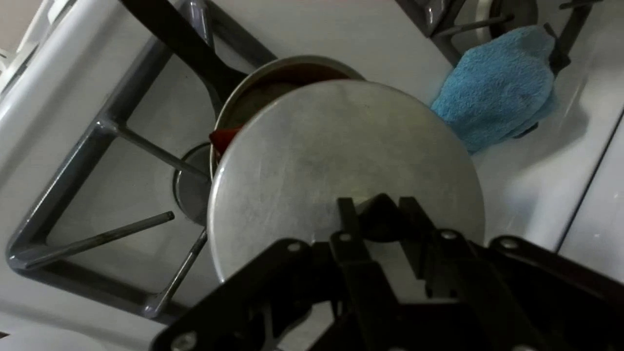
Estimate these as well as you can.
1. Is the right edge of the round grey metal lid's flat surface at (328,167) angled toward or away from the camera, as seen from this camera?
away
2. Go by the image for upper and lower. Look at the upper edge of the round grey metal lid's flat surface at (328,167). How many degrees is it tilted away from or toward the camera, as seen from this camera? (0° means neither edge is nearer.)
9° away
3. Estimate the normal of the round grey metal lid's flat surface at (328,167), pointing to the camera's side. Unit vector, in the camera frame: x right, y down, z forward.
(0.13, -0.13, -0.98)
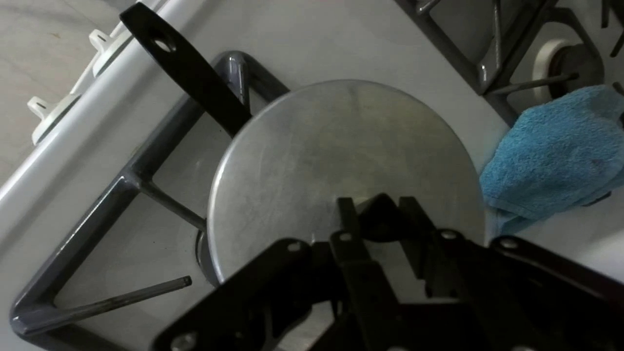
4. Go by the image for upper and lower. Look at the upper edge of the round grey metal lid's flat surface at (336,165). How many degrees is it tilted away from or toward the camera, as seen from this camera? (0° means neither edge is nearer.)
7° away
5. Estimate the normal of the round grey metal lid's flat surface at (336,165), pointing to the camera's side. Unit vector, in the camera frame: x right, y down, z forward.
(0.23, -0.10, -0.97)
